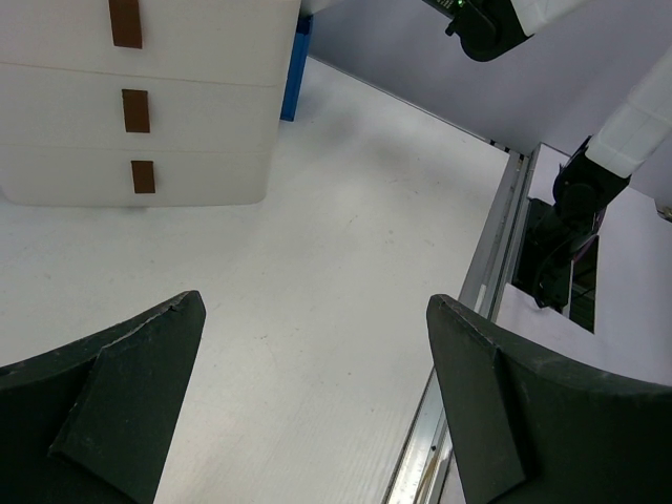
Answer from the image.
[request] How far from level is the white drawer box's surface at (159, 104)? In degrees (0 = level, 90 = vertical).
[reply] 90°
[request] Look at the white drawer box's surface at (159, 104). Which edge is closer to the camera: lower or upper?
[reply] Upper
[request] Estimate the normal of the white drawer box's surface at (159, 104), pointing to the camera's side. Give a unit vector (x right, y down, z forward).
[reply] x=0.27, y=0.78, z=-0.57
